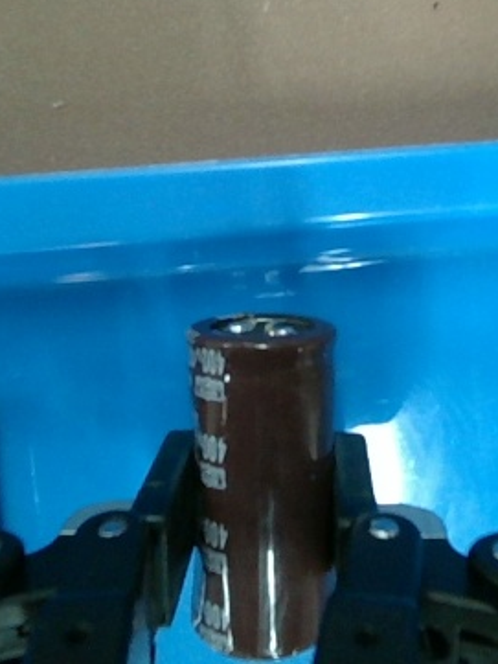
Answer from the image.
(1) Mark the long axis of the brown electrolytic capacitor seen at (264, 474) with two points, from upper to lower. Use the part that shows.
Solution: (261, 313) and (267, 659)
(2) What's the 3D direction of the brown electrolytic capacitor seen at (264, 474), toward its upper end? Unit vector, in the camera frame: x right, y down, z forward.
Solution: (-0.02, -0.98, -0.19)
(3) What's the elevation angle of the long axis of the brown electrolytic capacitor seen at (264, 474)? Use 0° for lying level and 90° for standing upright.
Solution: 0°
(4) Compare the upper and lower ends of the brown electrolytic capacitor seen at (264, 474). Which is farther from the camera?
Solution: lower
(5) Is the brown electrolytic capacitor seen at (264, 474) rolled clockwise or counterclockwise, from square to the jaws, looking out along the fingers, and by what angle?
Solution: 0°
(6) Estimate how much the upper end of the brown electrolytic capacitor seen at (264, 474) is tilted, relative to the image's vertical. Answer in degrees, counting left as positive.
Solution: 1
